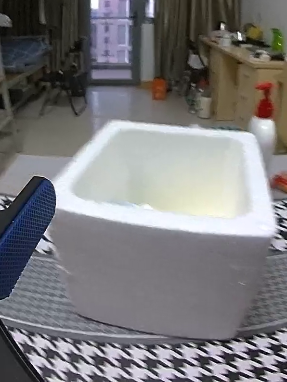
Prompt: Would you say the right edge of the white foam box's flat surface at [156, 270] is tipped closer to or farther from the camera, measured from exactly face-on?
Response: closer

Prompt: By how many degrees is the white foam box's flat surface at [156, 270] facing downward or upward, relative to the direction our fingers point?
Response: 0°

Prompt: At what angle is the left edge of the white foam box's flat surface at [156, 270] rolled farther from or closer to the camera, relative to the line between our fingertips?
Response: farther by 9°

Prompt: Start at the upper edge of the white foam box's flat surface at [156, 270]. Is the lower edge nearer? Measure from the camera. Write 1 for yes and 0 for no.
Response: 0

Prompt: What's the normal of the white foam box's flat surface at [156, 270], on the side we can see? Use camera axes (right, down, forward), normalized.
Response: x=-0.24, y=0.55, z=-0.80

